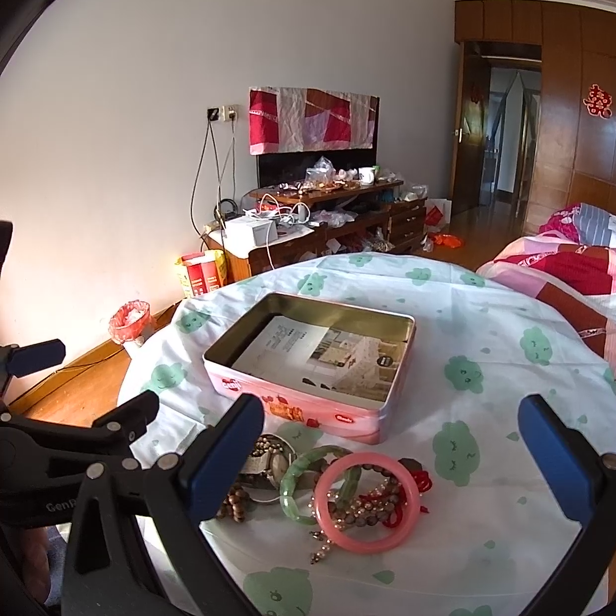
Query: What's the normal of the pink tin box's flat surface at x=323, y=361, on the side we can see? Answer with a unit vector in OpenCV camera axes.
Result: x=-0.10, y=-0.84, z=-0.53
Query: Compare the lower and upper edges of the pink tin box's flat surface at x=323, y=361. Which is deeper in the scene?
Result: Upper
